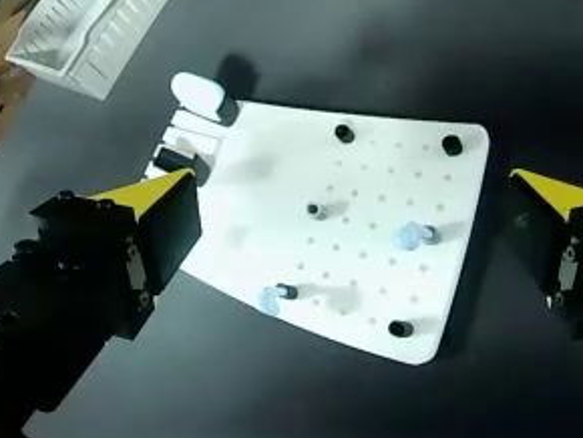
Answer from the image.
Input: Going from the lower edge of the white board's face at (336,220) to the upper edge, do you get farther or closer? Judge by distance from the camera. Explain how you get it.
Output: Normal (right, down, forward): [-0.50, -0.29, -0.81]
Result: Farther.
